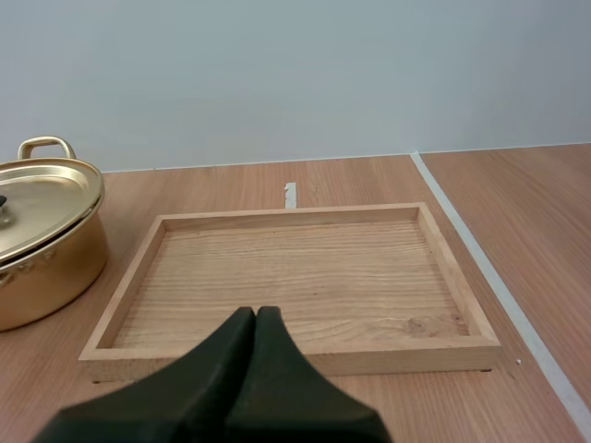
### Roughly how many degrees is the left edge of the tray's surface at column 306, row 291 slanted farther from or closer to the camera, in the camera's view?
3 degrees farther from the camera

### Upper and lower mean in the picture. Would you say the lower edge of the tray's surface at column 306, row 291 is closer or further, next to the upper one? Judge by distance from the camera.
closer

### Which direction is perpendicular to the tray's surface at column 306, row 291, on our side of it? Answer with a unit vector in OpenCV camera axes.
[-0.06, -0.80, -0.59]

